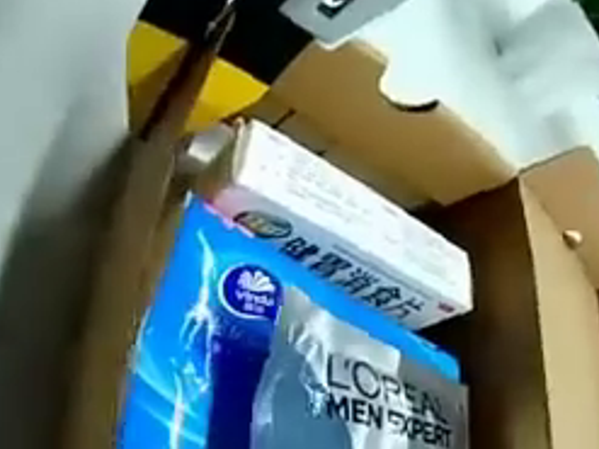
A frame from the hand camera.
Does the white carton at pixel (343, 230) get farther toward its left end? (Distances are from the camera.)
No
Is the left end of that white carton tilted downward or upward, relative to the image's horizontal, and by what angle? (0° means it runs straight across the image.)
33° up
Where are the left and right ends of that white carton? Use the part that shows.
(217, 153) and (467, 312)
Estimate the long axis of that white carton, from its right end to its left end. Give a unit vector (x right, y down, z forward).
x=-0.76, y=-0.46, z=-0.46
